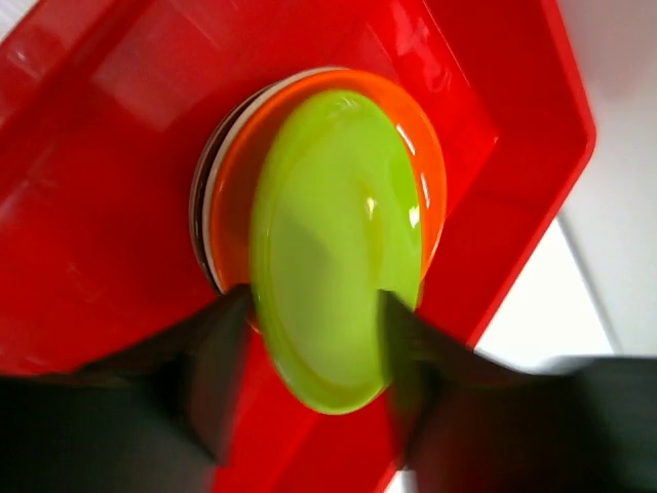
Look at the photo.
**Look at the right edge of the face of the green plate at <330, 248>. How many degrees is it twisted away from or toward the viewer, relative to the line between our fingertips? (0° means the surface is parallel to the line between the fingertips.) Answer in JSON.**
{"direction": "away", "degrees": 39}

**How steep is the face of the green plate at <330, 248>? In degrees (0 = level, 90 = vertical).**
13°

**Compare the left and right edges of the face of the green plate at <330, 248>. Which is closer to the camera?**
the left edge

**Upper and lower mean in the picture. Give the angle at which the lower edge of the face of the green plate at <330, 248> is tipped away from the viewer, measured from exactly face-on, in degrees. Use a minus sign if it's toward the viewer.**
3

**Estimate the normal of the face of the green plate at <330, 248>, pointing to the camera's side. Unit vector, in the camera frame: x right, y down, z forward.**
(0.63, 0.04, -0.78)

